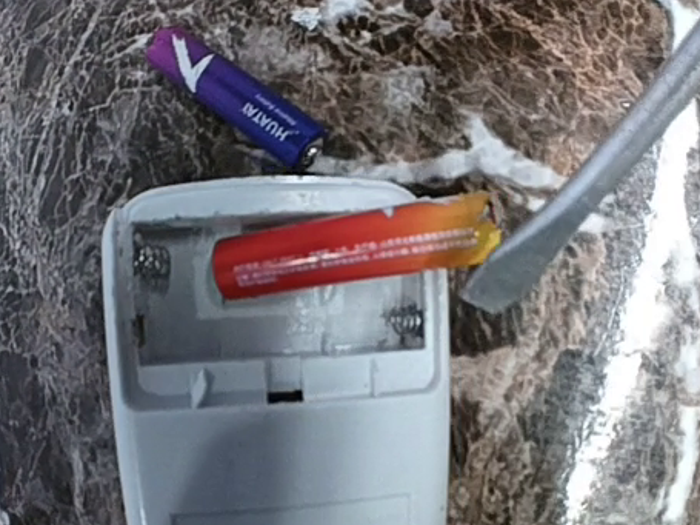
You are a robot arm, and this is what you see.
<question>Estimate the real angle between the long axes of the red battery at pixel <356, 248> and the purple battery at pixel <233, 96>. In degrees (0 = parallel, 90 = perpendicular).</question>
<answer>49 degrees</answer>
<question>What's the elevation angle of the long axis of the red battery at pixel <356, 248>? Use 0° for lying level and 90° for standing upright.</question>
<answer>2 degrees</answer>
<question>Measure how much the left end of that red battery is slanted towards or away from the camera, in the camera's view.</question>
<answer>11 degrees away from the camera</answer>
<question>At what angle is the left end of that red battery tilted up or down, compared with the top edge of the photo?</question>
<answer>9 degrees down</answer>
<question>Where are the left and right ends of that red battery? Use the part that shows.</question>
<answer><212, 273> and <501, 227></answer>
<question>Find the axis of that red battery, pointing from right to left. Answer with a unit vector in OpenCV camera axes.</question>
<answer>[-0.97, 0.15, 0.20]</answer>
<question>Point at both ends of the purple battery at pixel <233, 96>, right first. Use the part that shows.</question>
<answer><315, 157> and <150, 38></answer>
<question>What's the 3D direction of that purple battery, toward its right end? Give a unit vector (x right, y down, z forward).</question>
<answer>[0.74, 0.65, -0.16]</answer>
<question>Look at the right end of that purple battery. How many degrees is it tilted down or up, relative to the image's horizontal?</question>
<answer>36 degrees down</answer>
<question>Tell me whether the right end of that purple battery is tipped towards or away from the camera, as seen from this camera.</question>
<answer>Towards the camera</answer>
